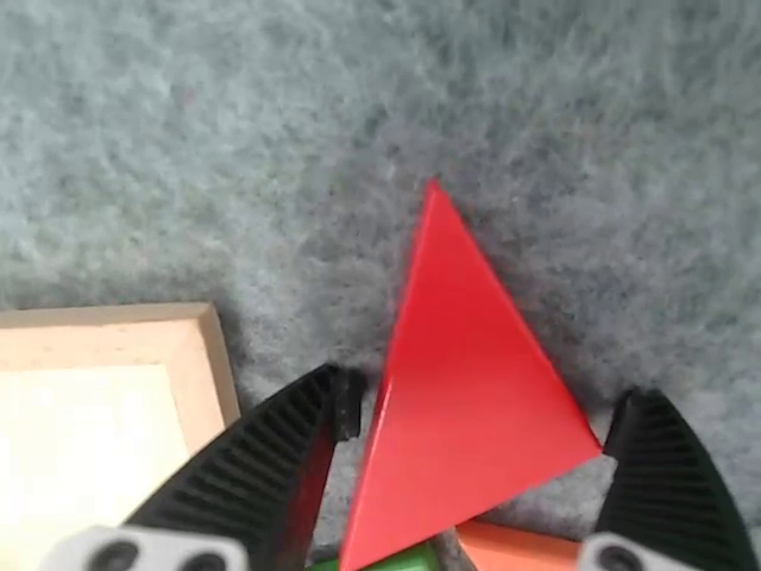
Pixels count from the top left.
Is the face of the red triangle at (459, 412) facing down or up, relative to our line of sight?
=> Down
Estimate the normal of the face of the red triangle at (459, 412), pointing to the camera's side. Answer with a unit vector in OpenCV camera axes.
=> x=-0.04, y=0.33, z=-0.94
